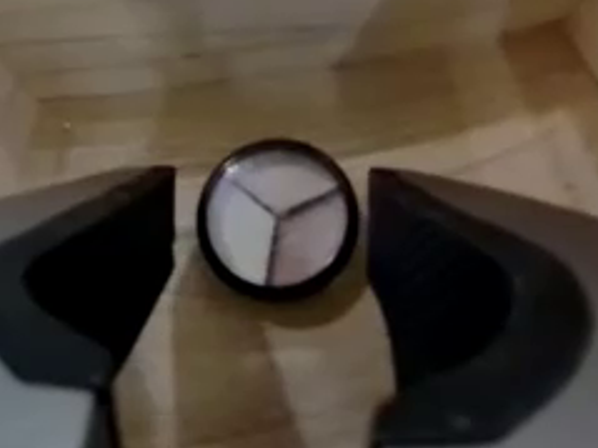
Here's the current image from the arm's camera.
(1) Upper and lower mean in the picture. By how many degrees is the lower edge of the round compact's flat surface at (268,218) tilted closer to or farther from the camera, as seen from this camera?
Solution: 6° farther
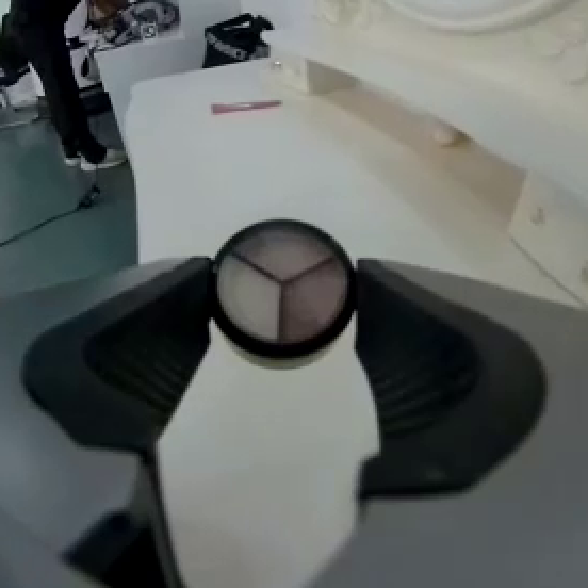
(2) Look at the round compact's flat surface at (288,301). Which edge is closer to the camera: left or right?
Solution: left
